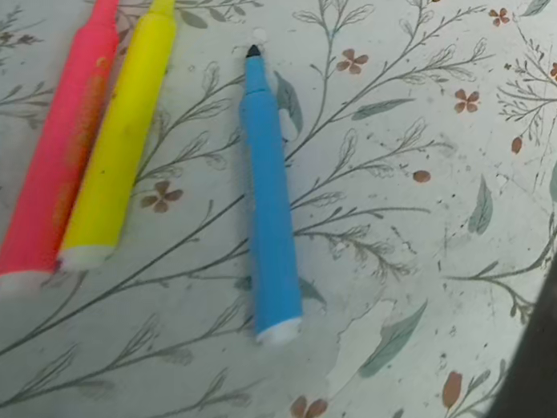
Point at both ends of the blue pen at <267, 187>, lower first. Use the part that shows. <283, 343> and <253, 46>
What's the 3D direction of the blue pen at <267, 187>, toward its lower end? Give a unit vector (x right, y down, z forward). (0.20, 0.94, -0.29)
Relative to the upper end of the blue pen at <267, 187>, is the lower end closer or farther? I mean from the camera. Closer.
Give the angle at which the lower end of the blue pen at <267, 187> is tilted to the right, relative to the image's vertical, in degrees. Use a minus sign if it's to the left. 6
